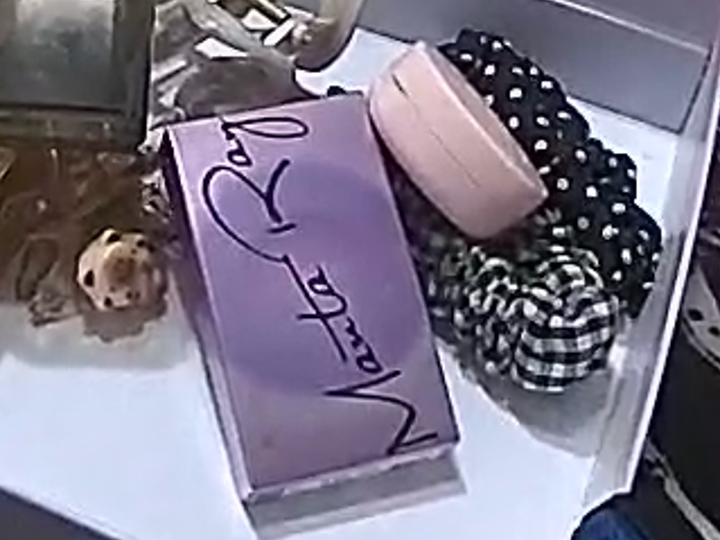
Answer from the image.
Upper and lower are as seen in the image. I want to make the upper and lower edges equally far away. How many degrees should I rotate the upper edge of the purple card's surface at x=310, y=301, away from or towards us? Turn it towards us by 16°
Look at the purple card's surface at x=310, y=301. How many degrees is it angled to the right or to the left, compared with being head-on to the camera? Right by 11°
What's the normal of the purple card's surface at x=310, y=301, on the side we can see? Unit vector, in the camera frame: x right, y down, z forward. (0.21, -0.29, -0.93)
